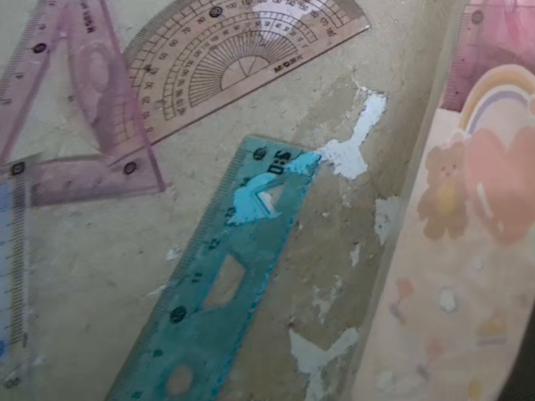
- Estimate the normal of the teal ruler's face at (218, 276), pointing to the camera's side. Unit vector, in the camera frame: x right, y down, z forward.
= x=-0.45, y=-0.13, z=-0.89
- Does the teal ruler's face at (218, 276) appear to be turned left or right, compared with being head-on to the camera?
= left
